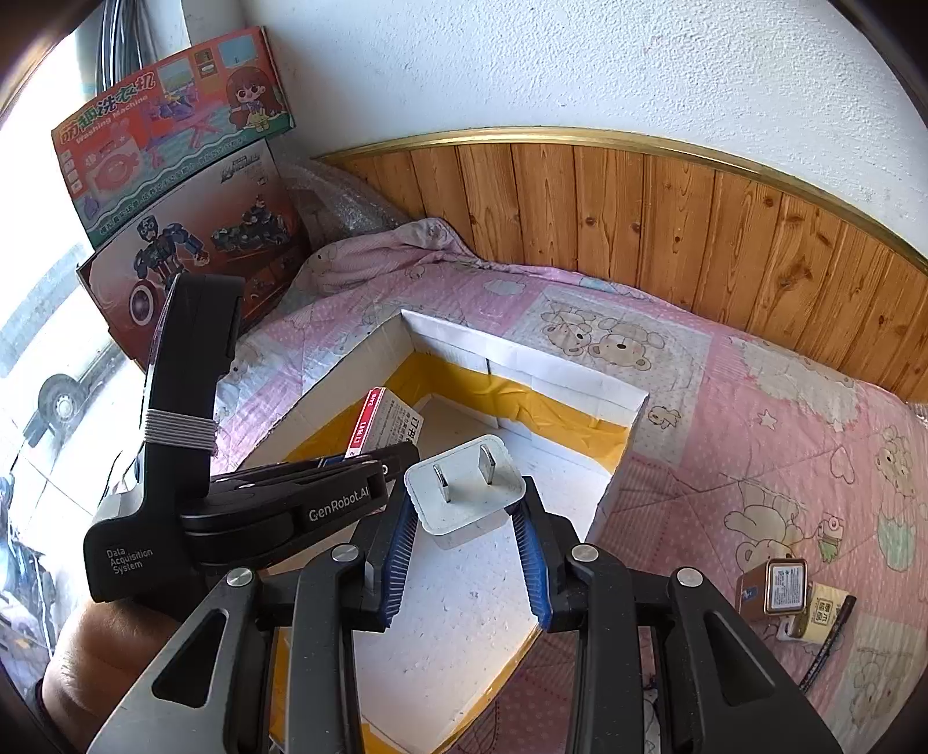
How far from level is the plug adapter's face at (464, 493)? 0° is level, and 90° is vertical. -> 11 degrees
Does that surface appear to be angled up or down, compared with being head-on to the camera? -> Up
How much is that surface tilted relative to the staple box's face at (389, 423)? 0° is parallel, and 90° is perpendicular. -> 57 degrees
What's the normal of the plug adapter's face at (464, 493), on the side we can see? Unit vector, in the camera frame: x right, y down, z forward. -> x=-0.05, y=-0.57, z=-0.82
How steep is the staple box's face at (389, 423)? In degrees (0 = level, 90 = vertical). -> 66 degrees
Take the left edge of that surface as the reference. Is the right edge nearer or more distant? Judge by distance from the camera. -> More distant
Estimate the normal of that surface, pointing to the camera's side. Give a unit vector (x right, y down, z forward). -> x=0.79, y=-0.19, z=-0.58
